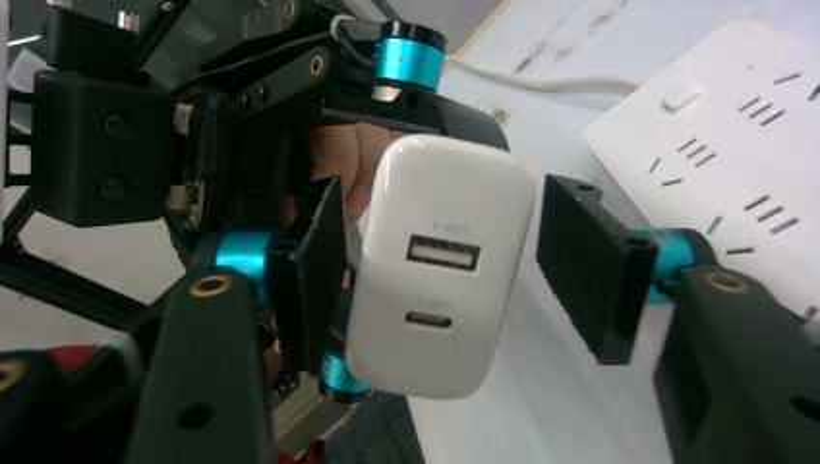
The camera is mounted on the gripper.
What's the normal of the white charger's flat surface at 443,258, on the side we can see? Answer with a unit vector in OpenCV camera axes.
x=0.02, y=0.12, z=-0.99
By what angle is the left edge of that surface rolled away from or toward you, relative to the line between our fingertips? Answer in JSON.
{"direction": "toward", "degrees": 1}
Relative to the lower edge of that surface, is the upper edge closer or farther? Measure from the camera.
closer
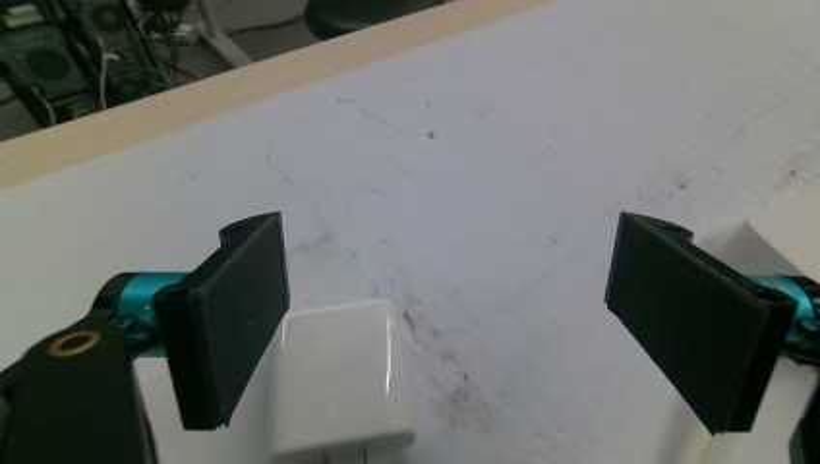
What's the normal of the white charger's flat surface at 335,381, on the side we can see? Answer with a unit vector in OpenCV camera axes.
x=0.04, y=-0.64, z=-0.77
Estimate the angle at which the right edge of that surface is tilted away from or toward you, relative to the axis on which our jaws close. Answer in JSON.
{"direction": "away", "degrees": 2}
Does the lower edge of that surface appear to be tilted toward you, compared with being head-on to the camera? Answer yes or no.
yes
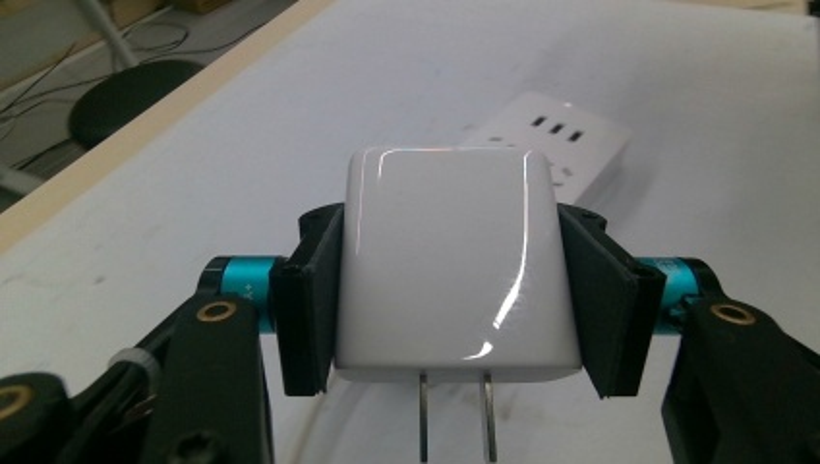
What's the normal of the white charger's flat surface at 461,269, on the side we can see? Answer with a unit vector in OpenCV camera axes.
x=-0.05, y=-0.43, z=-0.90
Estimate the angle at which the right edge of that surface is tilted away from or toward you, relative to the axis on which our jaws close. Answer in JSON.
{"direction": "toward", "degrees": 3}
